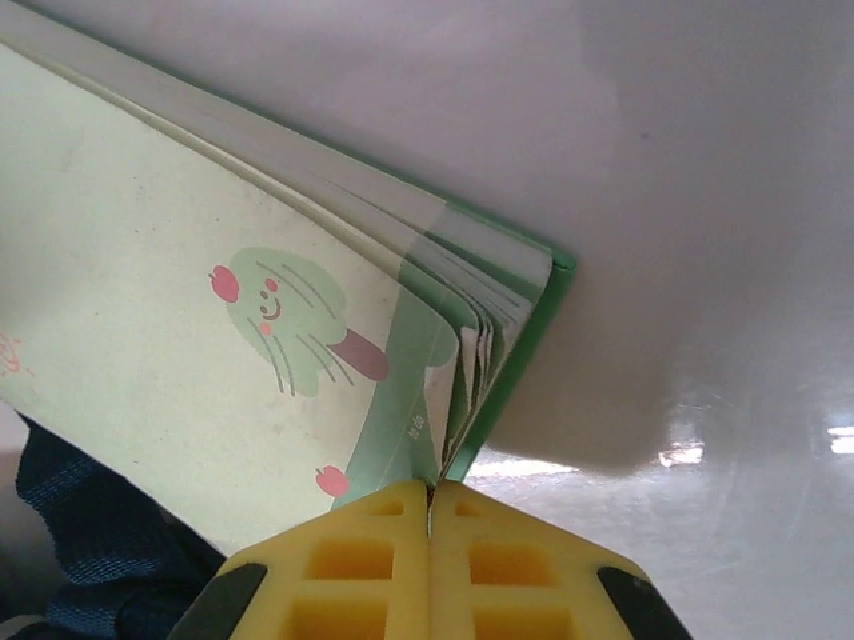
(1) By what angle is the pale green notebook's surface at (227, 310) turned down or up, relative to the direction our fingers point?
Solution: 0°
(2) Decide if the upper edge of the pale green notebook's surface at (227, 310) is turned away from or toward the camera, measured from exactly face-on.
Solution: toward
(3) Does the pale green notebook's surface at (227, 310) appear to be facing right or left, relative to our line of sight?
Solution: left
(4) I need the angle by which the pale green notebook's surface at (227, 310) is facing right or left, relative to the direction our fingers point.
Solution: left by 20°
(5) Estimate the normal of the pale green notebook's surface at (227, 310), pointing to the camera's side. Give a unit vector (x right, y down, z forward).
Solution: [-0.35, 0.42, -0.84]
